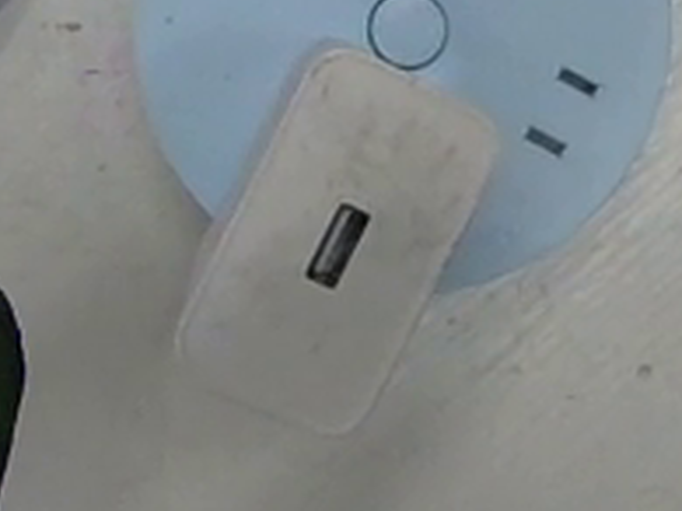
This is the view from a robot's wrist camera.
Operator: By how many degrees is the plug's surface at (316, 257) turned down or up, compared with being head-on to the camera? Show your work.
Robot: Normal (right, down, forward): [0.06, 0.17, -0.98]
Result: 10 degrees down
